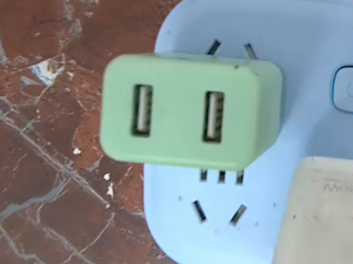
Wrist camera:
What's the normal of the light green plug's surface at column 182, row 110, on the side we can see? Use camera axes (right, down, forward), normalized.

(-0.34, 0.15, -0.93)

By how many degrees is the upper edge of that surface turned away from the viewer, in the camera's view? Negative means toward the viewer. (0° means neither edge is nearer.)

-7

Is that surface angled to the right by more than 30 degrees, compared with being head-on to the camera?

No

